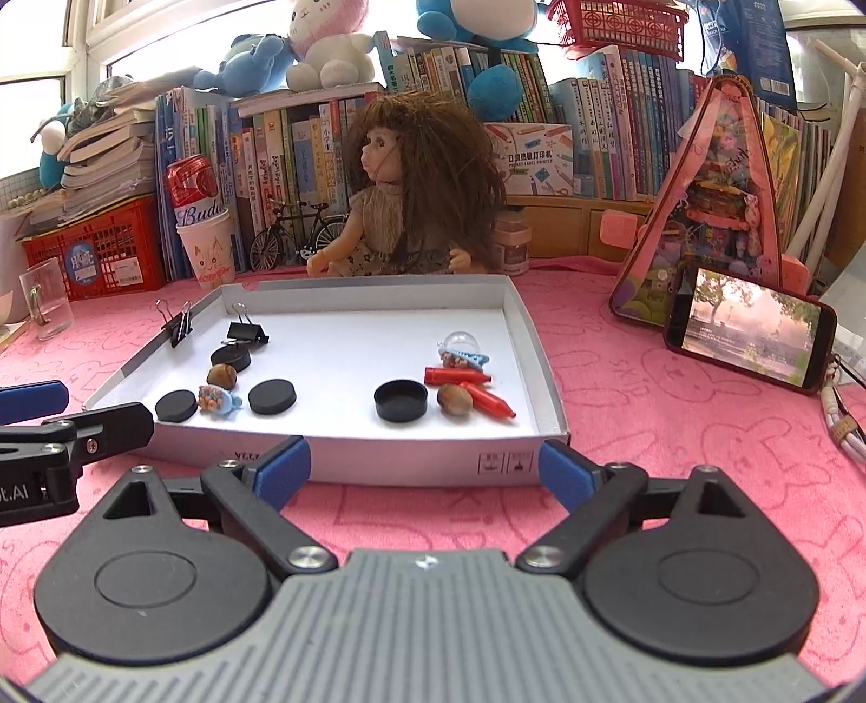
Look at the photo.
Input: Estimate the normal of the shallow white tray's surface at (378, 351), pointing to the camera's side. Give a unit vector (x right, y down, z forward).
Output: [-0.03, -0.86, -0.51]
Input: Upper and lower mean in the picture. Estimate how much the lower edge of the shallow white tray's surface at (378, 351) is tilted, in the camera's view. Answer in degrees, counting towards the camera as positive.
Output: 60
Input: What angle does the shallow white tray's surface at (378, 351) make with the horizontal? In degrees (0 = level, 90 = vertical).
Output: 1 deg
